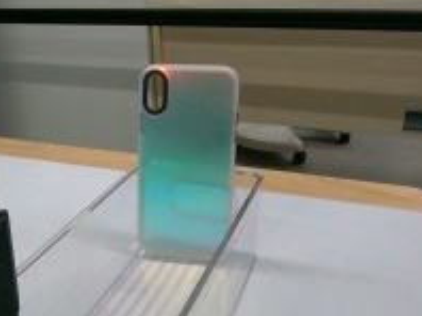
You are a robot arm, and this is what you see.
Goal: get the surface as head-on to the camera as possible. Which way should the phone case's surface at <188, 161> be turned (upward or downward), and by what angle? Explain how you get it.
Normal (right, down, forward): x=-0.21, y=0.17, z=-0.96
Result: turn it upward by 10°
